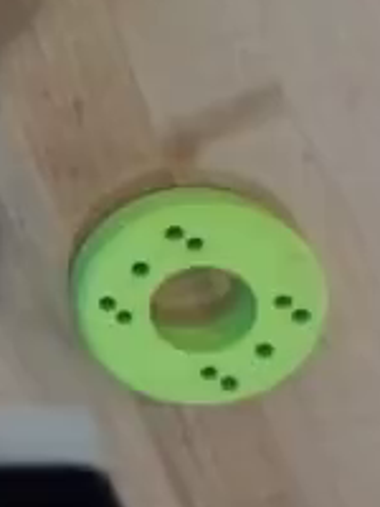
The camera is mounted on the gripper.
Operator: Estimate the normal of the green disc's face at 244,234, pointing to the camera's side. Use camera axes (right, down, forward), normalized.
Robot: (0.28, 0.43, -0.86)
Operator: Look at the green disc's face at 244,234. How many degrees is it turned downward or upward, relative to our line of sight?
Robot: down by 26°
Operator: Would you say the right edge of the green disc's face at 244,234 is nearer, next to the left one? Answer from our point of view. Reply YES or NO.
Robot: NO
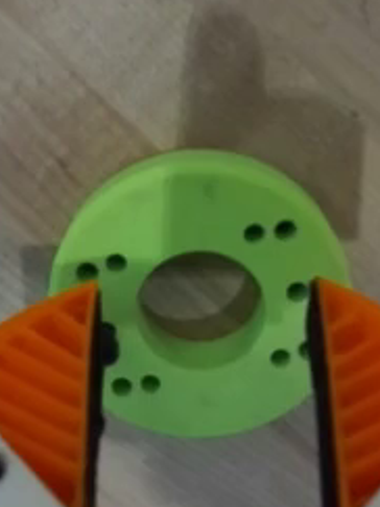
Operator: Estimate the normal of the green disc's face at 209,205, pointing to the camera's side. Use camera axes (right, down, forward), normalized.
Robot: (-0.01, 0.37, -0.93)
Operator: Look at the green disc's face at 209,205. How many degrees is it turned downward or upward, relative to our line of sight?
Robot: down by 18°
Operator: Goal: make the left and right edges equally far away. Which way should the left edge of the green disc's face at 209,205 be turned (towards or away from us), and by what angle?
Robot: turn it away from us by 1°
